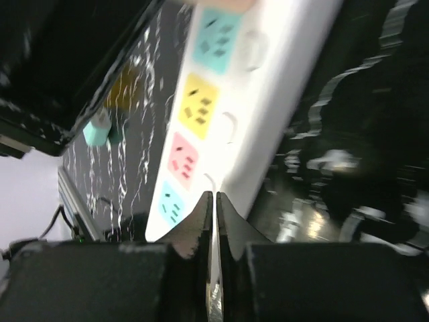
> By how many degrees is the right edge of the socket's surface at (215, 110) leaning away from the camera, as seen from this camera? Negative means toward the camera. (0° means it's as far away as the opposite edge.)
-49
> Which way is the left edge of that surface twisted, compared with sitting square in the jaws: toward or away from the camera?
Away.
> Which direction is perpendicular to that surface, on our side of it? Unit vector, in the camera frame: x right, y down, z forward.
(-0.76, 0.09, -0.64)
